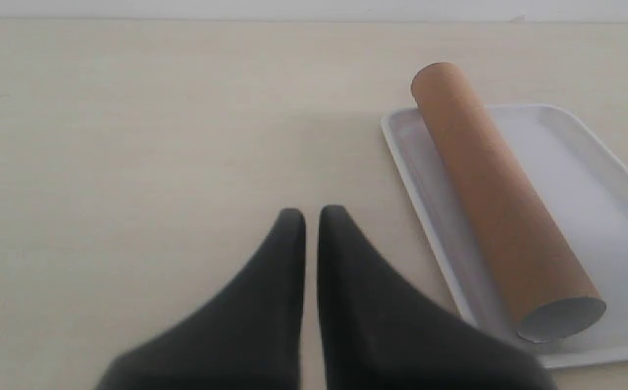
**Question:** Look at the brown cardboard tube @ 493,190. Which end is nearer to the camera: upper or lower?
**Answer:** Lower

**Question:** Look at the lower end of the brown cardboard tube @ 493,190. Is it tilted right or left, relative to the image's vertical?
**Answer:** Right

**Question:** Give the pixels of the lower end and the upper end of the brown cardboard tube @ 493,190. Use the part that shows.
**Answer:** 566,336 and 429,65

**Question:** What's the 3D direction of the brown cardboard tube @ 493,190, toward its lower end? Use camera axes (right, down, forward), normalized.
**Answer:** x=0.08, y=0.73, z=-0.68

